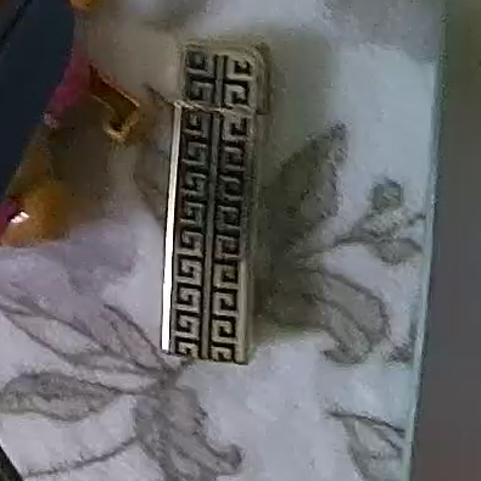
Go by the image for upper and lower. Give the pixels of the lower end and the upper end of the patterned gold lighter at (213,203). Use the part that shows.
(204,362) and (226,42)

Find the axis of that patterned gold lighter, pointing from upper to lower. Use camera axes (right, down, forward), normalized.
x=-0.08, y=0.97, z=0.22

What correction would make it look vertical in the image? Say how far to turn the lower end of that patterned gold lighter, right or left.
turn it 4 degrees right

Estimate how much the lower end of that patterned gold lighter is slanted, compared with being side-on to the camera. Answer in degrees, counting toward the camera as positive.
-10

